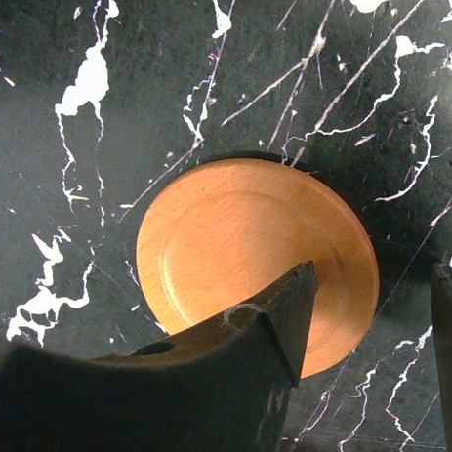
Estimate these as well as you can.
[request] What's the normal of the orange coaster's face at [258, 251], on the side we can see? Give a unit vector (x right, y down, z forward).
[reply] [-0.41, 0.36, -0.84]
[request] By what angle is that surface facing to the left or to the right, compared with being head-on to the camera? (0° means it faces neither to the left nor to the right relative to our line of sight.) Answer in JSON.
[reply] {"direction": "left", "degrees": 22}
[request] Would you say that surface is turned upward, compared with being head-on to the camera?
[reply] no
